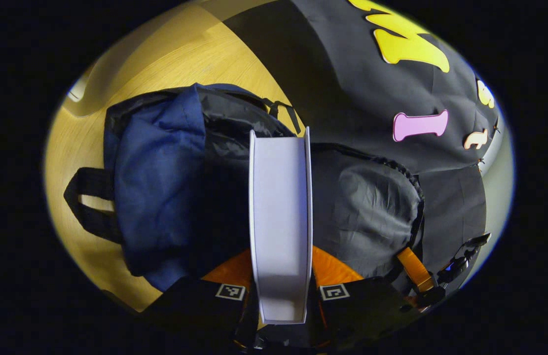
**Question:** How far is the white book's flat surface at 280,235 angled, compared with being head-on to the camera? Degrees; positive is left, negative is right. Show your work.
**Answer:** Normal (right, down, forward): [-0.07, -0.14, -0.99]
Result: 1

